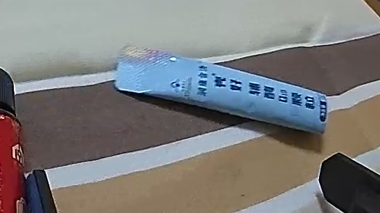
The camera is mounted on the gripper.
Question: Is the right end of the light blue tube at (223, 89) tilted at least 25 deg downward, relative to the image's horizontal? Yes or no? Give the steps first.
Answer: Ends: right (327, 117); left (117, 63)
Result: no

